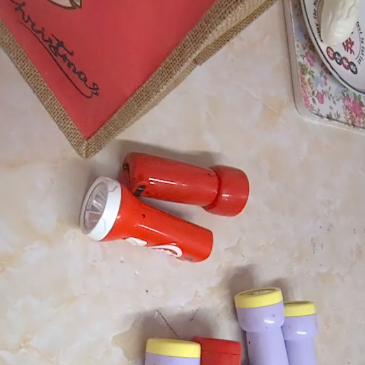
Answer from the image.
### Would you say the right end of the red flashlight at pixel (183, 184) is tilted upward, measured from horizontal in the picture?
no

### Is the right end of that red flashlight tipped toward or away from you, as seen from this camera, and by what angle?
away from me by 32 deg

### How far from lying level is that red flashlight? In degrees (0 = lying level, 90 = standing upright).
2 deg

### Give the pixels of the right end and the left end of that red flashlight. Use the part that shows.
(247, 198) and (121, 170)

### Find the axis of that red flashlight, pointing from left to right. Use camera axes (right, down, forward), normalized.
[0.84, 0.18, 0.52]

